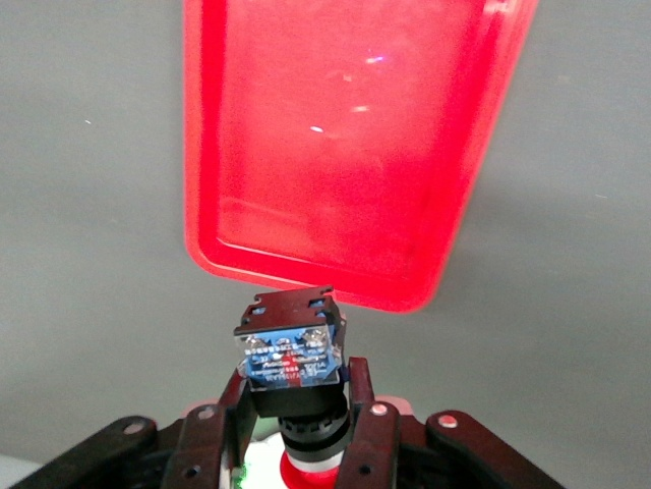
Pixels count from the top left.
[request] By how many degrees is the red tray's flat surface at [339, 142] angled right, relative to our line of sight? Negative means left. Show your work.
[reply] Normal (right, down, forward): x=-0.14, y=0.44, z=-0.89
Result: -6
